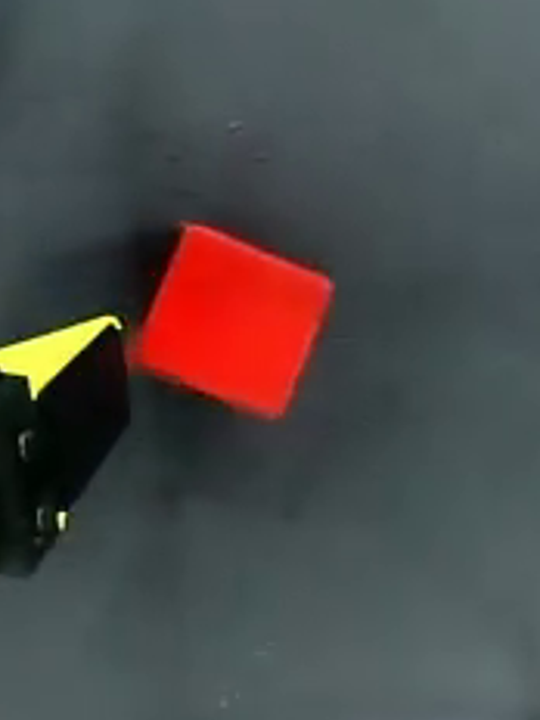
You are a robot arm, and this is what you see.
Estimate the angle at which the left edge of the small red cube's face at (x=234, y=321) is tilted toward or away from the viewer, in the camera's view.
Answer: 6 degrees toward the viewer
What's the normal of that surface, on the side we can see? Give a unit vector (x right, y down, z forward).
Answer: (0.15, 0.16, -0.98)
